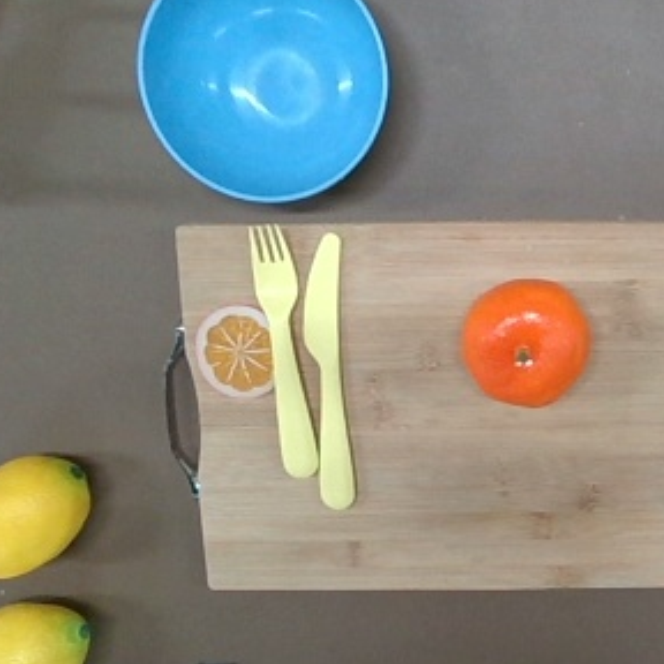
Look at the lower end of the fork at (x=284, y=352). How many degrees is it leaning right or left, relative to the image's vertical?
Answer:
Right by 8 degrees
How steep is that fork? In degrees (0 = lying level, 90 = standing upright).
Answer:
0 degrees
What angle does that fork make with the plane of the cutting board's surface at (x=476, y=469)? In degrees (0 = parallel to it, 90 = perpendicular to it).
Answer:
0 degrees
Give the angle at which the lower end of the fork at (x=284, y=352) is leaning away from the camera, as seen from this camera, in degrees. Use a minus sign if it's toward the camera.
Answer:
10
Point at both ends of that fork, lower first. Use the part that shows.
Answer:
(x=302, y=477) and (x=267, y=225)
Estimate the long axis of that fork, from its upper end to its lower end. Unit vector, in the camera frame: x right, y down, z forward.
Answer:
(0.12, 0.98, 0.15)
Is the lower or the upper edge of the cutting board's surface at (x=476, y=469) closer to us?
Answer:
The upper edge
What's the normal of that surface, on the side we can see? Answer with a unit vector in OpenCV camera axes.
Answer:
(-0.23, 0.18, -0.96)
